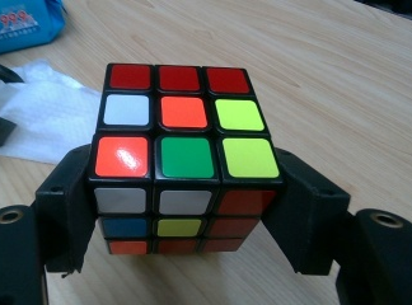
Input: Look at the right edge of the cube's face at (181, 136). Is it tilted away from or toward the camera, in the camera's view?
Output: away from the camera
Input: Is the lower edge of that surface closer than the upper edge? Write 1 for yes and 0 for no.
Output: 1
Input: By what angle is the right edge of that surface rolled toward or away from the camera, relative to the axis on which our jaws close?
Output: away from the camera by 2°
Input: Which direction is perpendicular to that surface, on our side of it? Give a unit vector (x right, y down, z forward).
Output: (0.20, -0.60, -0.77)
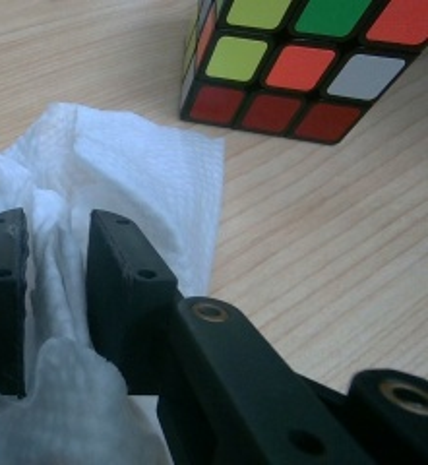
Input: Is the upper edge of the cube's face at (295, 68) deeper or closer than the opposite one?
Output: closer
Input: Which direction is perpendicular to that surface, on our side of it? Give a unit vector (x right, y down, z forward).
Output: (-0.03, 0.82, -0.57)
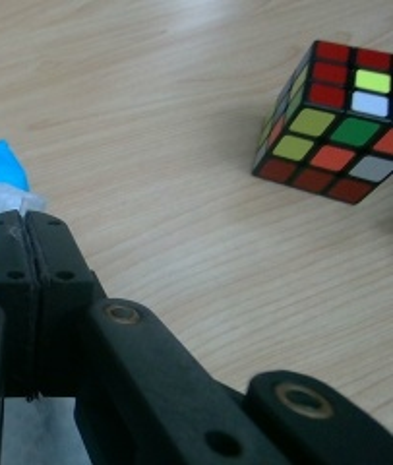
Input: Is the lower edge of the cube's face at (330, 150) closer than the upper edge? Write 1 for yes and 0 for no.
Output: 0
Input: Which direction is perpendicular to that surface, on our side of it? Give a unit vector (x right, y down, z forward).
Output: (-0.20, 0.76, -0.62)
